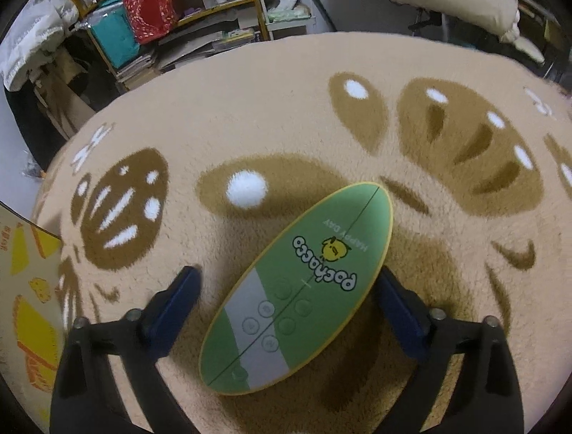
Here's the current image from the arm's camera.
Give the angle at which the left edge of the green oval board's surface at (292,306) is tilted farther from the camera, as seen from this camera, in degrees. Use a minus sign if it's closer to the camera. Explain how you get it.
Normal (right, down, forward): [-0.19, -0.41, -0.89]
Result: 9
